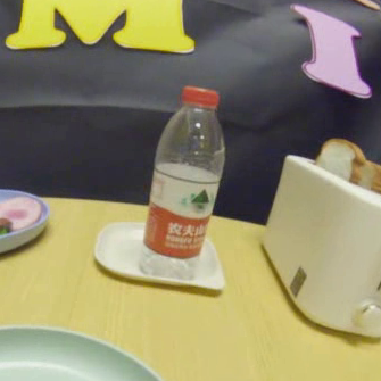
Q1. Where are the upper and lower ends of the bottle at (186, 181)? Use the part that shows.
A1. (203, 88) and (162, 278)

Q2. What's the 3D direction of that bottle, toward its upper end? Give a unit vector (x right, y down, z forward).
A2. x=0.22, y=-0.96, z=-0.20

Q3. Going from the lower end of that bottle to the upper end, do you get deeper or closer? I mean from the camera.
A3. closer

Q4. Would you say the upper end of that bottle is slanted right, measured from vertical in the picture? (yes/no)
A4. yes

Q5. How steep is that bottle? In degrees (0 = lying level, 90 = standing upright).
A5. 88 degrees

